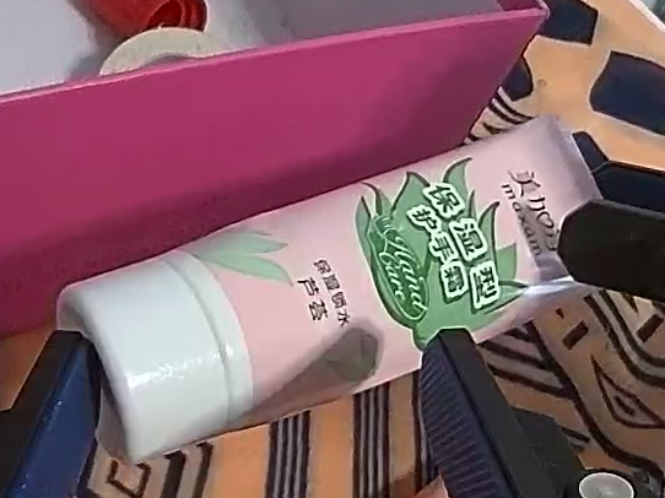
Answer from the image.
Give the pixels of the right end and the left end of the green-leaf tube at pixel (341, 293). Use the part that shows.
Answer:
(597, 186) and (79, 386)
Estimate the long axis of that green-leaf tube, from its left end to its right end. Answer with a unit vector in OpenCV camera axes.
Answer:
x=0.77, y=-0.26, z=0.59
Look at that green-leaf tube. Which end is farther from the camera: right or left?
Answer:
The right end.
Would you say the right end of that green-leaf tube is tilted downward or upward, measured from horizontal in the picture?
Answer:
Upward.
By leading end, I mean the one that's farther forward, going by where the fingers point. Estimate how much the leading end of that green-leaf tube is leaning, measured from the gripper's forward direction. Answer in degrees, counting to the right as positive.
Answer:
55
